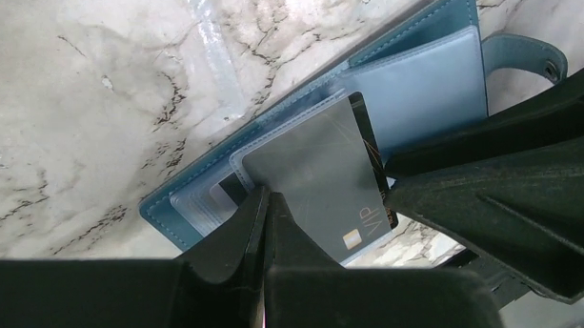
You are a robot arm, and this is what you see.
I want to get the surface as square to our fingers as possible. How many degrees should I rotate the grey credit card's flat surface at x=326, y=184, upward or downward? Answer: turn it 23 degrees down
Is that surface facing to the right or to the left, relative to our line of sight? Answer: right
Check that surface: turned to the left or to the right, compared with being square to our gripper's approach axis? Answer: right
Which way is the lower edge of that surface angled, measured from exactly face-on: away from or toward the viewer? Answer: away
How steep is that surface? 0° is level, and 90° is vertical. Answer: 7 degrees
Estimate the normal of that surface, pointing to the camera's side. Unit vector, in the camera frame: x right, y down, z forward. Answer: (0.37, 0.44, -0.82)
